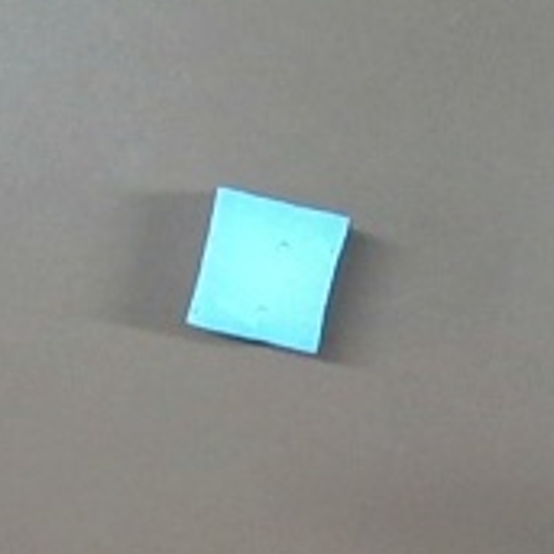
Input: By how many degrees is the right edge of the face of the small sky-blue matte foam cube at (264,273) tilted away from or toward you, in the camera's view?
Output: away from me by 4 degrees
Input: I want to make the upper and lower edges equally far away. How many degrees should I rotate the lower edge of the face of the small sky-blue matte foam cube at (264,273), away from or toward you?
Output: turn it toward me by 2 degrees
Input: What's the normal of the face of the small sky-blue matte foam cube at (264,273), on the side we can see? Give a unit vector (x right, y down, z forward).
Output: x=0.08, y=0.04, z=-1.00
